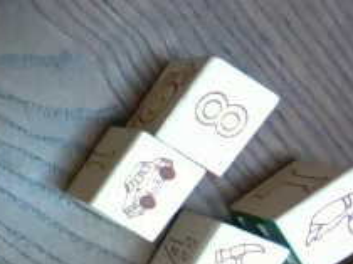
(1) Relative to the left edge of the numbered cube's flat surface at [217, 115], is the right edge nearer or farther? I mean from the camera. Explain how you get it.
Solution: Normal (right, down, forward): [0.47, 0.08, -0.88]
Result: farther
